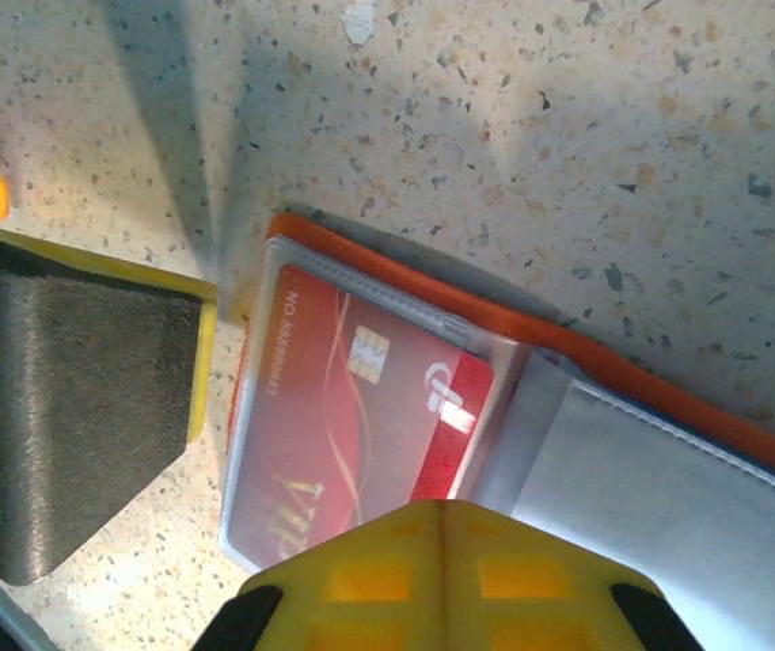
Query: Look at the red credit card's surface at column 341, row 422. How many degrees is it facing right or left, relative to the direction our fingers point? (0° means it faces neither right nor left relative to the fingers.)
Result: 27° left
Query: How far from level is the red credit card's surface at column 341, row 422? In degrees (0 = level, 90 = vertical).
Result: 1°
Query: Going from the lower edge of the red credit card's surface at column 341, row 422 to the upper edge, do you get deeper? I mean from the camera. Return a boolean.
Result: False
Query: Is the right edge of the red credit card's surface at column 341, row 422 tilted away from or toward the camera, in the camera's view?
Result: Toward
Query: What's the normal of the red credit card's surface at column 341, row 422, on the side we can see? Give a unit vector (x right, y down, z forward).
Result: x=-0.53, y=0.21, z=-0.82
